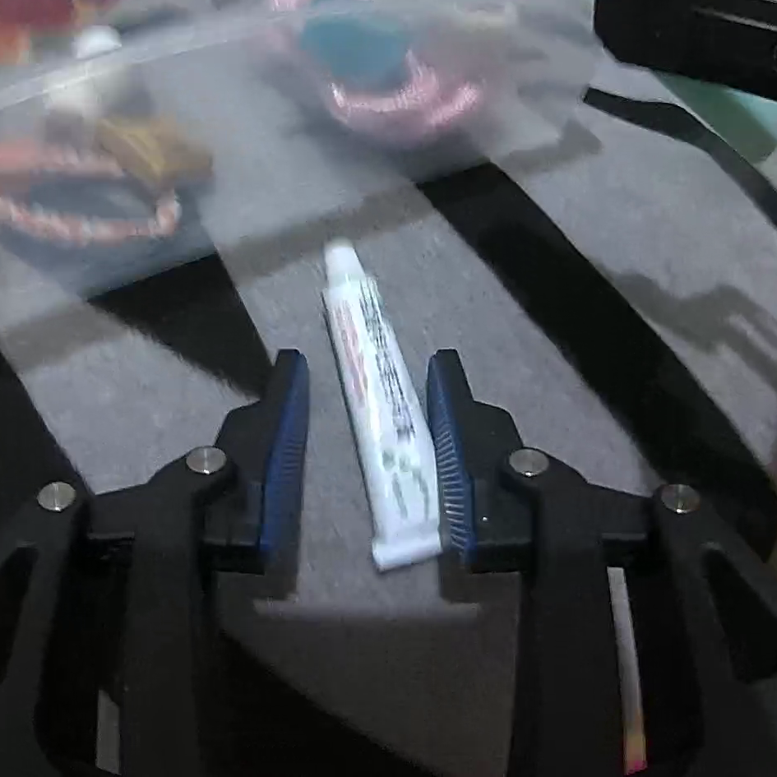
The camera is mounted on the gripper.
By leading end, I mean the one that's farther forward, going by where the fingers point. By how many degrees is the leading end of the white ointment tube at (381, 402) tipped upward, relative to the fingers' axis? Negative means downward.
35

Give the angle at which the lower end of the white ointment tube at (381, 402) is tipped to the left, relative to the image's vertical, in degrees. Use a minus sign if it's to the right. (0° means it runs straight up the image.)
-14

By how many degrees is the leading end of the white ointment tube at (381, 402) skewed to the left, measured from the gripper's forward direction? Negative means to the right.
15

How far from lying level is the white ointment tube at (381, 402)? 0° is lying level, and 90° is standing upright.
0 degrees

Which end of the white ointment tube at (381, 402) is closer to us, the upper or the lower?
the lower end

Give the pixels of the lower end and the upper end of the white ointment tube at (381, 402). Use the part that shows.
(423, 562) and (340, 240)

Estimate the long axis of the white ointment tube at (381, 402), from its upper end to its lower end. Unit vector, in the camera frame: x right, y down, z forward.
[0.24, 0.90, -0.36]

